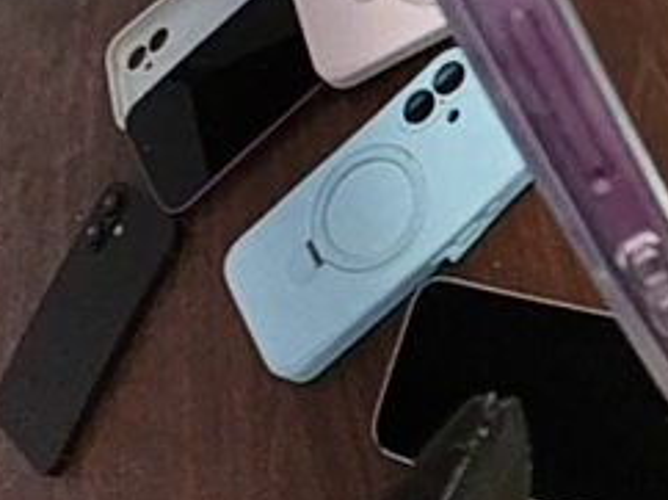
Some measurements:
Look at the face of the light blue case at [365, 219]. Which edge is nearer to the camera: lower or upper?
Lower.
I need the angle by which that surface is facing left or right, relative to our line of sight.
Left by 36 degrees.
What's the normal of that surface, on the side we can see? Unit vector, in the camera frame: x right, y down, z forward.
(-0.57, -0.35, -0.75)
